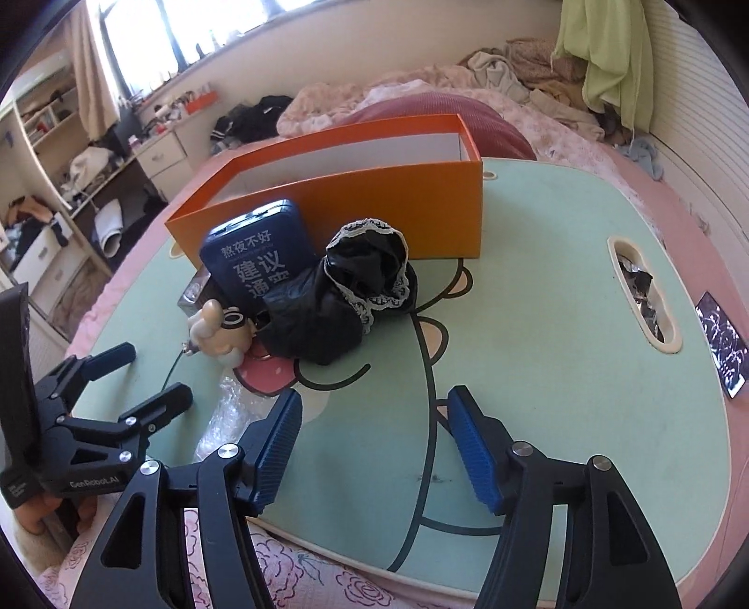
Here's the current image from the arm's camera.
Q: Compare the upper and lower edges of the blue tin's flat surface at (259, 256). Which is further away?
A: Lower.
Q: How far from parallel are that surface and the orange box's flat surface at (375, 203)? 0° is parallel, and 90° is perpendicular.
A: 25 deg.
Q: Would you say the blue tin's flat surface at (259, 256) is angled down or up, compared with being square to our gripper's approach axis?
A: Down.
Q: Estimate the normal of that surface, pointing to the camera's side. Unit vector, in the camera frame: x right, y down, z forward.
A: (0.24, 0.60, -0.76)
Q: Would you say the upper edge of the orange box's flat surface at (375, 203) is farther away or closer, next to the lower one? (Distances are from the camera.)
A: Closer.
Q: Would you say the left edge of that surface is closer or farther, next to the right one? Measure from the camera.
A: Farther.
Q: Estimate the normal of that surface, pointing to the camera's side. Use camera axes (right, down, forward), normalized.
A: (-0.13, 0.79, -0.61)
